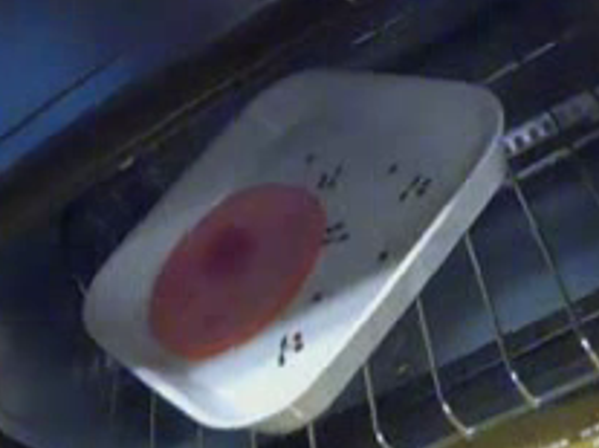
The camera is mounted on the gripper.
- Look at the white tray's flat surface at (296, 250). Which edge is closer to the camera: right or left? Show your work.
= Normal (right, down, forward): x=-0.56, y=-0.58, z=-0.59
Result: Right.
